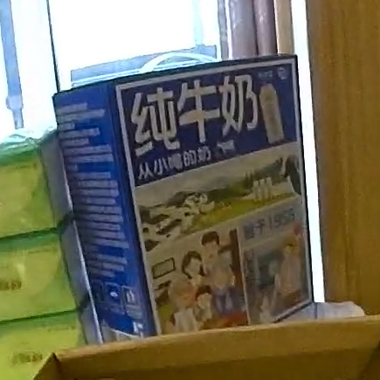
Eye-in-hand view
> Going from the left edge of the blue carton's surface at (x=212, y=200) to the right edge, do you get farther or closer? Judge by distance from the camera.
farther
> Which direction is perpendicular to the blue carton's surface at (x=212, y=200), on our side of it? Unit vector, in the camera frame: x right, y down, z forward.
[0.65, 0.06, -0.75]
